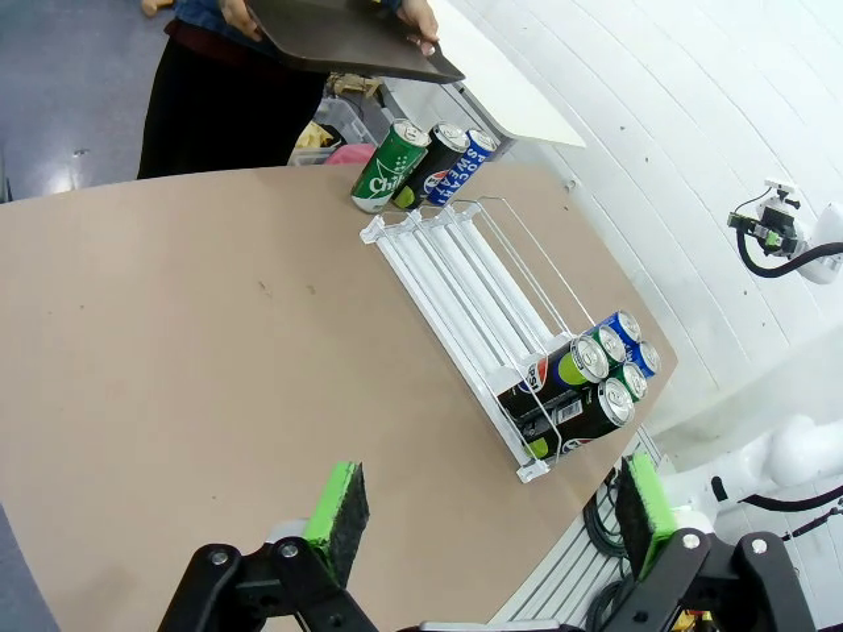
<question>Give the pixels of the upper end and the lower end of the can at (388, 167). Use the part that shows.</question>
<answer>(417, 126) and (360, 209)</answer>
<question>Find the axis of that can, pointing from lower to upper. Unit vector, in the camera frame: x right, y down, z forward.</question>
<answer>(0.52, -0.51, -0.69)</answer>
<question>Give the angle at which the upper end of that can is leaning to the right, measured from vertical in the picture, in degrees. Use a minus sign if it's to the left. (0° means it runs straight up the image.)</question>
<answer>34</answer>
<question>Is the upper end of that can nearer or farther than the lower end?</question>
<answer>nearer</answer>
